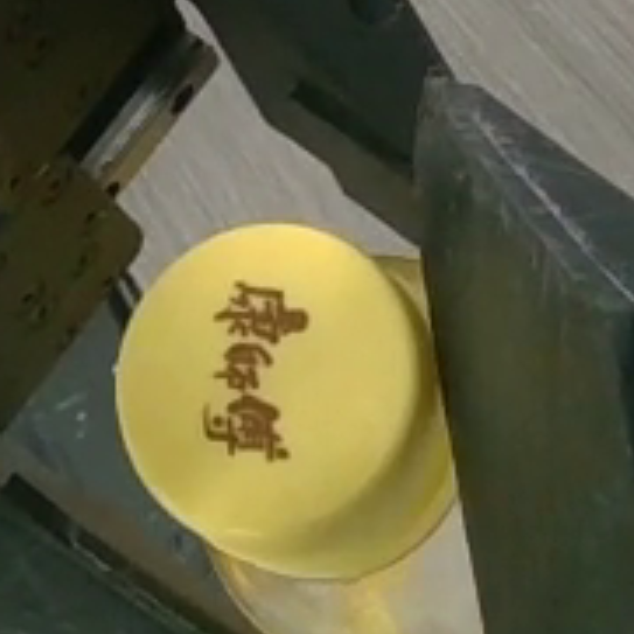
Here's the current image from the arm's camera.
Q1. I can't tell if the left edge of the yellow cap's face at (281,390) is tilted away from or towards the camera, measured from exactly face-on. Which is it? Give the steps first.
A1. Normal (right, down, forward): (-0.27, -0.24, -0.93)
Result: away from the camera

